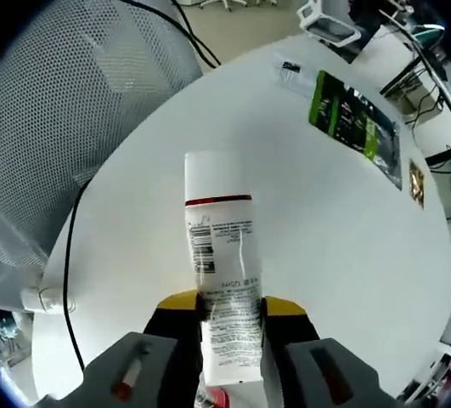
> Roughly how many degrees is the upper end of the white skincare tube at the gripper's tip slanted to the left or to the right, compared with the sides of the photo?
5 degrees left
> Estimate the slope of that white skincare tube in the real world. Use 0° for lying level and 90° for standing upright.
9 degrees
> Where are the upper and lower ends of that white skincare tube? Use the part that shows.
(216, 150) and (238, 384)
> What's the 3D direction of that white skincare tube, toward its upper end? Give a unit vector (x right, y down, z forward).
x=-0.08, y=-0.96, z=0.27
